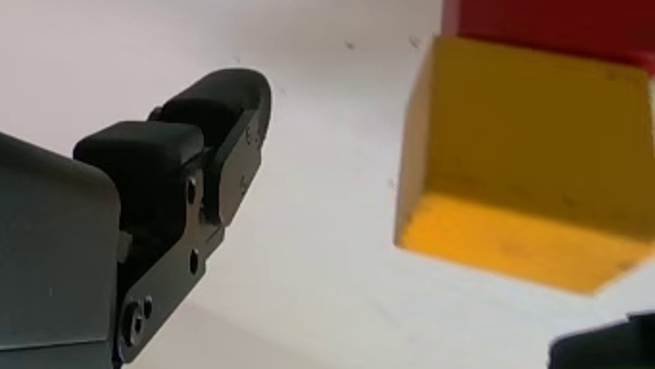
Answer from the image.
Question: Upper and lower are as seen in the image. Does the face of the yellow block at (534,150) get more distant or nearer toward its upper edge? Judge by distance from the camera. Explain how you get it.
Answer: Normal (right, down, forward): x=0.10, y=-0.34, z=-0.94
Result: more distant

